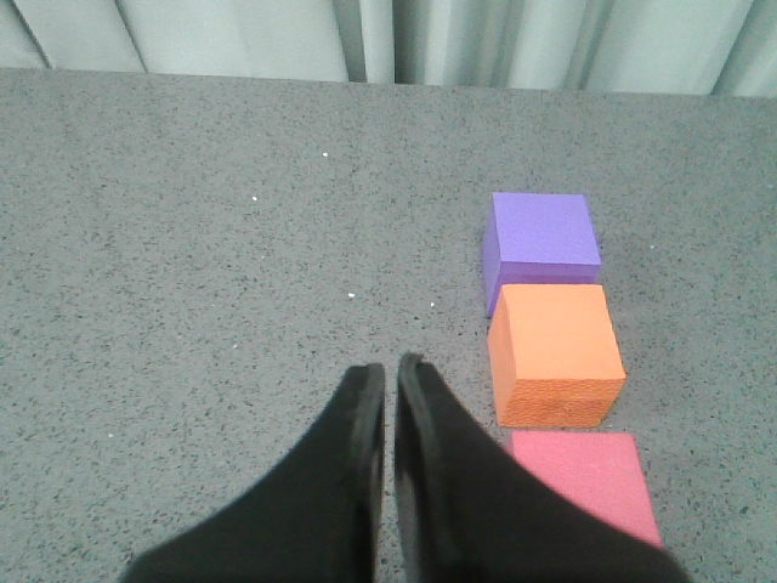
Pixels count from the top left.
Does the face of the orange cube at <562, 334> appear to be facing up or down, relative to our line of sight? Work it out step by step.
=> Normal (right, down, forward): x=0.00, y=-0.61, z=-0.80
Result: up
